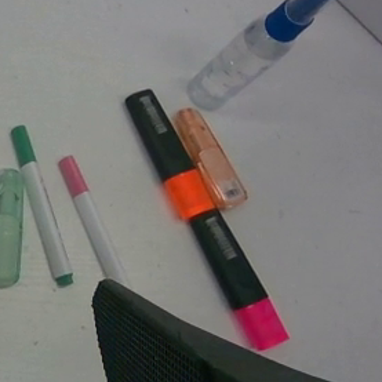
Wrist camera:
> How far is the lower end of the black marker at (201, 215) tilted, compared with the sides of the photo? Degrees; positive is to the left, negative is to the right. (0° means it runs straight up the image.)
-28
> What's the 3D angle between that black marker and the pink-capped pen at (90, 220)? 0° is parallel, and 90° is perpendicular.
4 deg.
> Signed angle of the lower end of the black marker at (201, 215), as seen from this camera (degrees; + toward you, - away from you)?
2
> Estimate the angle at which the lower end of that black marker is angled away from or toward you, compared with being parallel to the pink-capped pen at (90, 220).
2 deg away.
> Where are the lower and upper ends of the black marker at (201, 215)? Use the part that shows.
(273, 348) and (134, 92)
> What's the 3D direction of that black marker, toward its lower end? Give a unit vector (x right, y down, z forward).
x=0.46, y=0.89, z=-0.08
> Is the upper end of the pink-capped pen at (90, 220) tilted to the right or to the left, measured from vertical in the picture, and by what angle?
22 deg left.
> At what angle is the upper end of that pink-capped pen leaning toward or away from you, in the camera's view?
8 deg away.
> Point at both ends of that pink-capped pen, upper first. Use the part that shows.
(64, 157) and (117, 285)
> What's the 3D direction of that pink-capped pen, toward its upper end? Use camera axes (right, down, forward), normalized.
x=-0.40, y=-0.91, z=0.11
